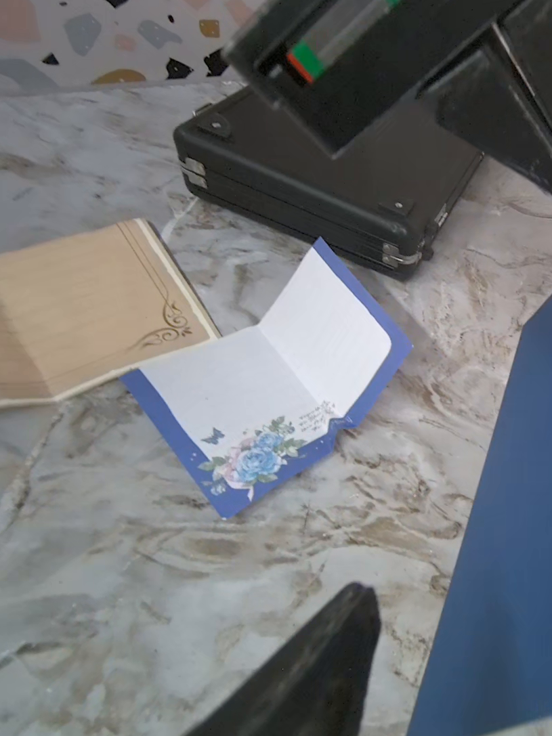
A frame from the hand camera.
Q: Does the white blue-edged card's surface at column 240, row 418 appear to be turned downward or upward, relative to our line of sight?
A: upward
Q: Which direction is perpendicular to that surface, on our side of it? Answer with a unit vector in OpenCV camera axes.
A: x=-0.03, y=-0.65, z=-0.76
